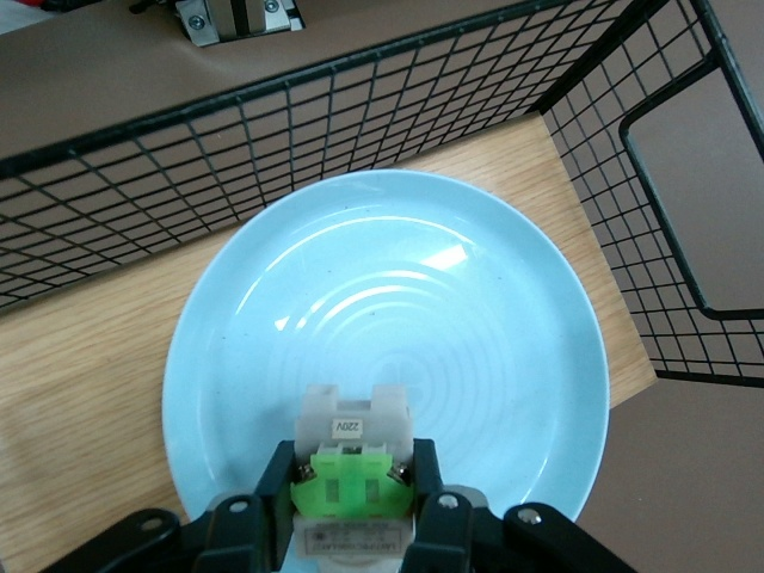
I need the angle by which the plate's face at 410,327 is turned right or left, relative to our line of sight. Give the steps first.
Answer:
Normal (right, down, forward): [0.21, -0.12, -0.97]
Result: Right by 15 degrees
